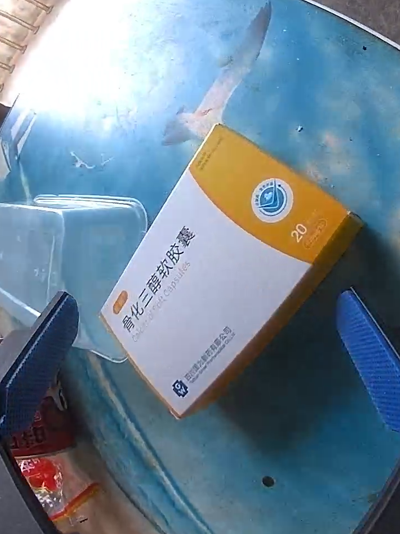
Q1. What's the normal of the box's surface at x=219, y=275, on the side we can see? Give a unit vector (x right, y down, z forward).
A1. [-0.55, 0.00, -0.84]

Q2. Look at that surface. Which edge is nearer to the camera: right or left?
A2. right

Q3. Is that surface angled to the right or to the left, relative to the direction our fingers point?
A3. left

